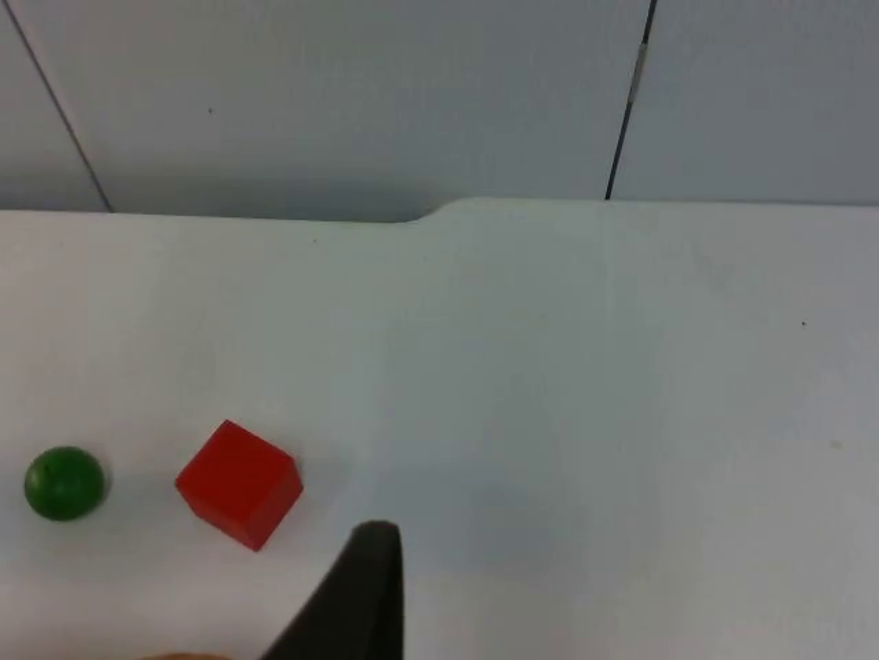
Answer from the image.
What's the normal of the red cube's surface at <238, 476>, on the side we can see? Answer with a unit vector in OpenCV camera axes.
(-0.01, -0.57, -0.82)

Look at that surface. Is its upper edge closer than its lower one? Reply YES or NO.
NO

